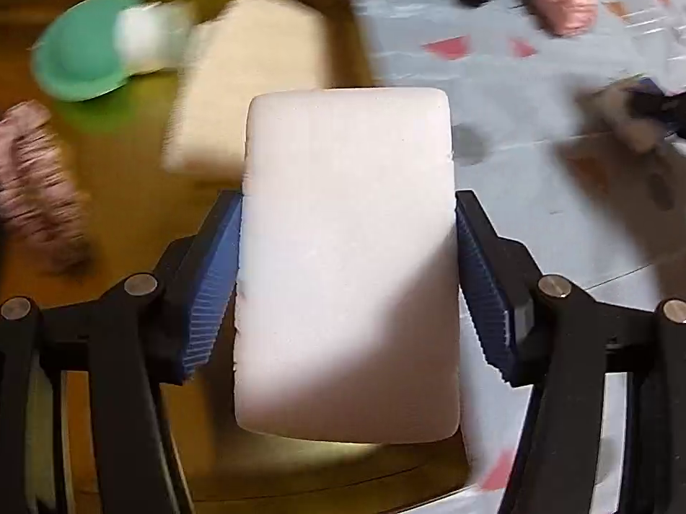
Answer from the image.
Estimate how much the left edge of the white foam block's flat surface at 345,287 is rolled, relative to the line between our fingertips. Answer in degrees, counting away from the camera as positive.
1
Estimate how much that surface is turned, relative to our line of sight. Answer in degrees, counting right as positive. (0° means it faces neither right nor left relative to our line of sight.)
-1
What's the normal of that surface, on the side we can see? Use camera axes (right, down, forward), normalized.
x=-0.02, y=0.03, z=-1.00
